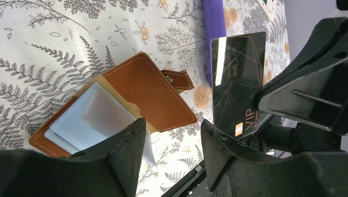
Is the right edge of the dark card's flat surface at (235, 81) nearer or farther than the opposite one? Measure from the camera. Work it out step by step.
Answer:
Normal (right, down, forward): [0.41, 0.31, -0.86]
Result: farther
